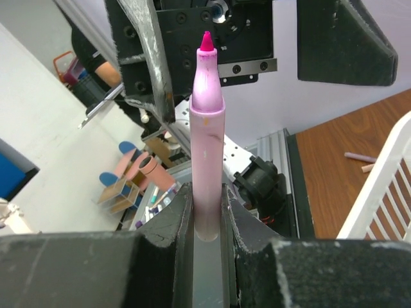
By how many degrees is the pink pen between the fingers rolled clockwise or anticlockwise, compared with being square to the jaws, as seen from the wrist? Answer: 0°
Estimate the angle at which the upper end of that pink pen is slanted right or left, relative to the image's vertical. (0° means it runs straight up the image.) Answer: left by 1°
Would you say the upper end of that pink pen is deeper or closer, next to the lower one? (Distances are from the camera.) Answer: closer
